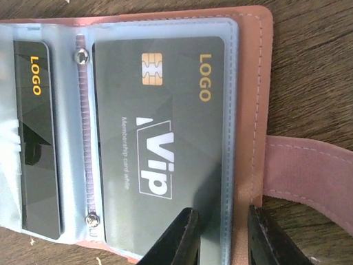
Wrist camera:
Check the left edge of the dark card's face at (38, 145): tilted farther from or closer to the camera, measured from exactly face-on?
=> farther from the camera
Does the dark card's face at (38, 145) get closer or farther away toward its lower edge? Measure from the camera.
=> farther away
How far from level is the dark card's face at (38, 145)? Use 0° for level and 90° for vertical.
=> 4 deg
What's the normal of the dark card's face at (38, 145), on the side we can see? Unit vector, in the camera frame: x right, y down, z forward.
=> x=-0.43, y=0.21, z=-0.88
